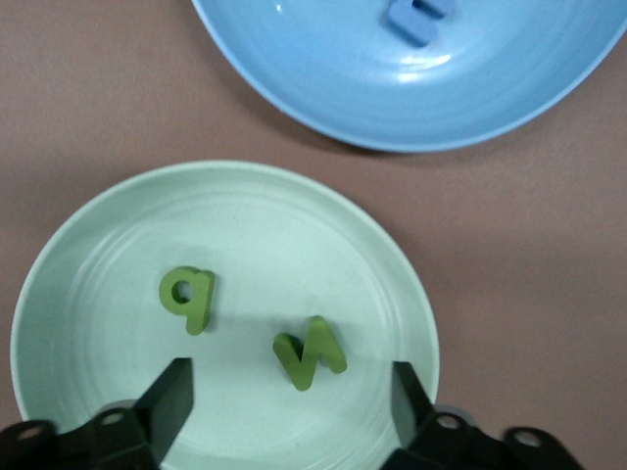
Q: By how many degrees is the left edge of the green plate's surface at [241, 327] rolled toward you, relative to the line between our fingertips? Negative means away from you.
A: 1
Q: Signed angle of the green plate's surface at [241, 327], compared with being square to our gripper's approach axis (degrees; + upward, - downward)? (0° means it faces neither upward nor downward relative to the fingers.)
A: -6
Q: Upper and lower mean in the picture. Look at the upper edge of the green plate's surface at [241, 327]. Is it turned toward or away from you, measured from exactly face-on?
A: toward me
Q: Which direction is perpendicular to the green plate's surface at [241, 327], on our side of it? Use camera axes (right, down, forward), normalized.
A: [0.01, 0.18, -0.98]
